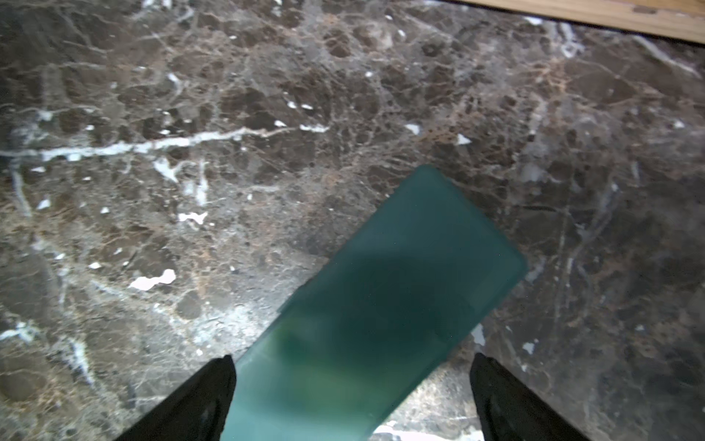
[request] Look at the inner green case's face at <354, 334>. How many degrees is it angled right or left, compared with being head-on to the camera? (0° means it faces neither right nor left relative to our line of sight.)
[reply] 4 degrees left
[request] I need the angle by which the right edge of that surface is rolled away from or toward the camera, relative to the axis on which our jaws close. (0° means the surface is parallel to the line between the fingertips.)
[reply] 5 degrees toward the camera
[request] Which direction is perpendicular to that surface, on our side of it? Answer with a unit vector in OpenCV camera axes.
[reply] [-0.08, -0.04, -1.00]
